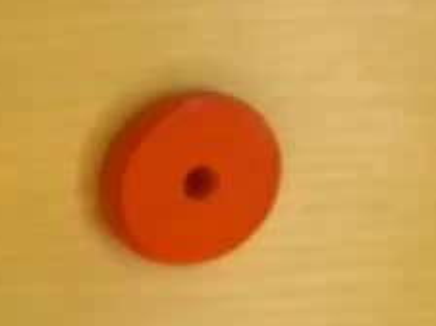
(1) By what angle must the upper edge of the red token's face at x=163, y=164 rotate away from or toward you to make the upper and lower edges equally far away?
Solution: Turn it away from me by 11 degrees.
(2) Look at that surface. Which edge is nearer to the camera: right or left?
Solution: The left edge.
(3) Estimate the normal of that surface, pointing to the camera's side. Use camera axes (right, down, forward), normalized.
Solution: x=0.41, y=0.18, z=-0.89
